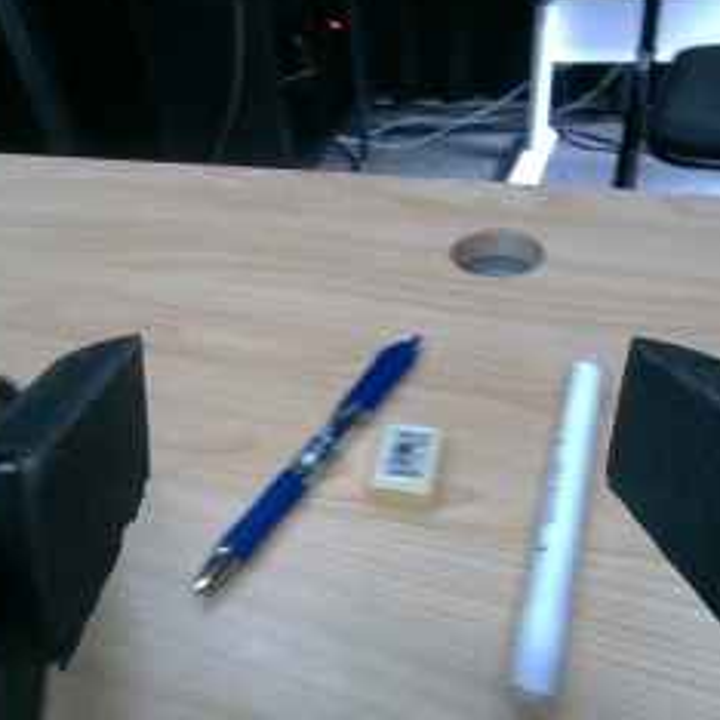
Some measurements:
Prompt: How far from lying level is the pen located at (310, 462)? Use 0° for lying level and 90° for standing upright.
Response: 0°

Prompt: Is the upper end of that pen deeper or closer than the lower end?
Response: Deeper

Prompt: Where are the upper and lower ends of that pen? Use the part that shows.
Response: (417, 337) and (197, 594)

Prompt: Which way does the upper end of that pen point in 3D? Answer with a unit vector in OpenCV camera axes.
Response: x=0.52, y=-0.58, z=0.63

